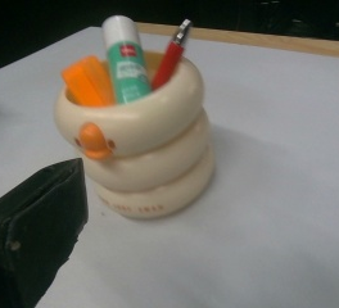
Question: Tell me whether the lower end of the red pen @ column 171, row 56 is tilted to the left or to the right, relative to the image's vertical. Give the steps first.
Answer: Ends: lower column 155, row 90; upper column 189, row 20
Result: Left

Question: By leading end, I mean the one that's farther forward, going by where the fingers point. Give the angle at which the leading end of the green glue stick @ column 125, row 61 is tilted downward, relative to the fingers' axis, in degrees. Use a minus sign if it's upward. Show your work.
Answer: Ends: upper column 117, row 15; lower column 133, row 102
Axis, lower to upper (right, down, forward): [-0.20, -0.90, 0.39]
Fingers: [0.08, -0.31, 0.95]
Result: -49

